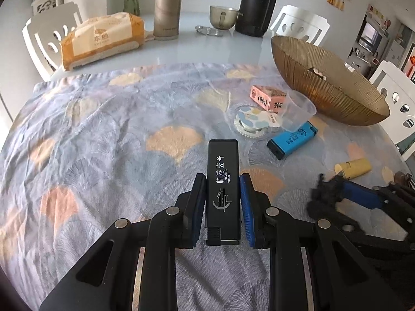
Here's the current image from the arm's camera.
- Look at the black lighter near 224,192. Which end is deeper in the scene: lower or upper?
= upper
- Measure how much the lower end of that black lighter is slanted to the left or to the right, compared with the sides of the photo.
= left by 1 deg
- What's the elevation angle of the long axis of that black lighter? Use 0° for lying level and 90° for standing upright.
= 5 deg
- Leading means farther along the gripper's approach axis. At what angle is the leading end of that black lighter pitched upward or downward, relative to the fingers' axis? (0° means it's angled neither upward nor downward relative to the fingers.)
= up by 37 deg
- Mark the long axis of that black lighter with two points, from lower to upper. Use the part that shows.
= 222,245 and 224,139
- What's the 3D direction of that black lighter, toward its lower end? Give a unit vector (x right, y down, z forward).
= [-0.07, 0.86, -0.50]
